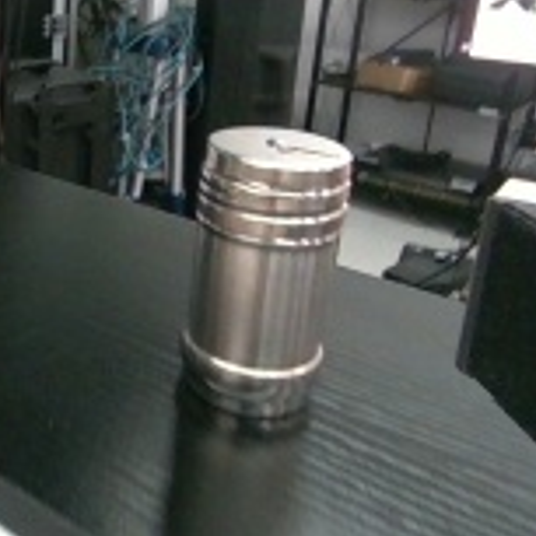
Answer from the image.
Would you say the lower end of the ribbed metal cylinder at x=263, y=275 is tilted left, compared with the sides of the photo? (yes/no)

Yes

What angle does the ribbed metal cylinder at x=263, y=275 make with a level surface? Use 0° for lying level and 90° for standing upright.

89 deg

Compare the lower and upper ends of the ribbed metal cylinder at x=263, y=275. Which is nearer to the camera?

Upper

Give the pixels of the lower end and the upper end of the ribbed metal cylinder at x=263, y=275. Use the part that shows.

x=236, y=426 and x=289, y=128

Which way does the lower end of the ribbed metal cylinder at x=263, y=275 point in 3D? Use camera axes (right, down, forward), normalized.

[-0.17, 0.91, 0.38]

